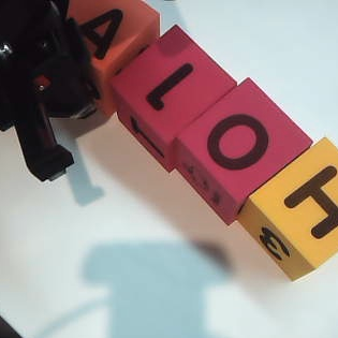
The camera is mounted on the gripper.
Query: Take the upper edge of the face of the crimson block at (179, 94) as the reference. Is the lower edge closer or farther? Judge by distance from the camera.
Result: Closer.
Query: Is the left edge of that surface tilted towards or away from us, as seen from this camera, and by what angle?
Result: Away by 1 degree.
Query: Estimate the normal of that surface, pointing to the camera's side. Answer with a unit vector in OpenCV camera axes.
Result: (-0.02, -0.34, -0.94)
